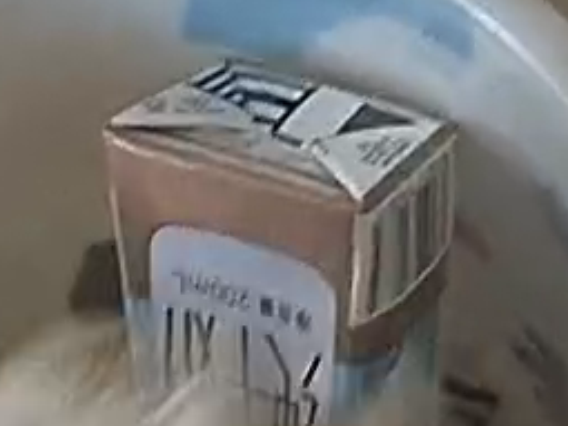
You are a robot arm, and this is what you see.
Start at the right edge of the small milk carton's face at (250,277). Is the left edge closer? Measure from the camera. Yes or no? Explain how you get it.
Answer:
Normal (right, down, forward): x=-0.49, y=0.40, z=-0.78
Result: No.
